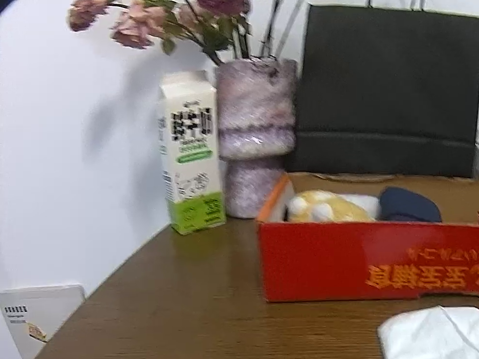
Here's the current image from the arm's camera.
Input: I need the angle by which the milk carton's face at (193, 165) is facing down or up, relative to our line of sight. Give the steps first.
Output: Normal (right, down, forward): [0.37, 0.11, -0.92]
Result: Down by 4 degrees
